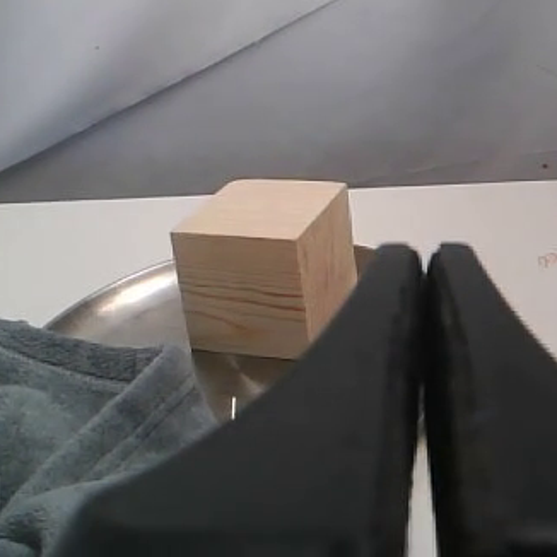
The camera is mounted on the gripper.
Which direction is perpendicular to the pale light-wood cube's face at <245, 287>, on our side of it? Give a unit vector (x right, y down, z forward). (-0.41, 0.50, -0.76)
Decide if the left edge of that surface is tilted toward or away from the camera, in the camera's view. Away
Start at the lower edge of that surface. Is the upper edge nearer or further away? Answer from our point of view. Nearer
